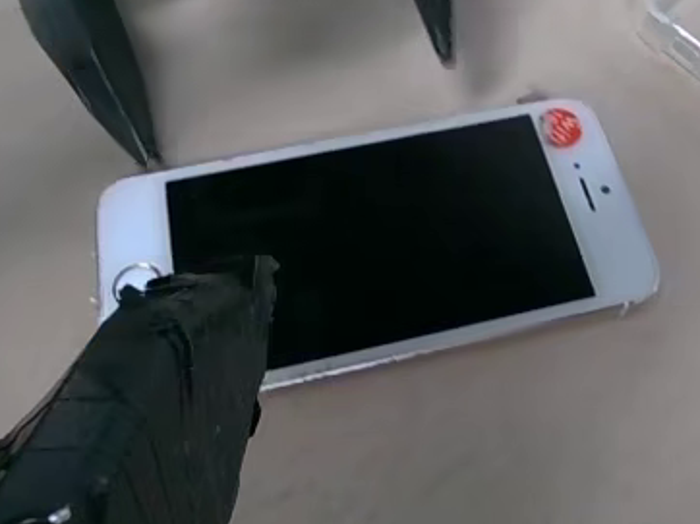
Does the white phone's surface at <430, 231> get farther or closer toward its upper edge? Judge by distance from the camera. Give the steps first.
Normal (right, down, forward): x=-0.05, y=-0.38, z=-0.92
Result: farther
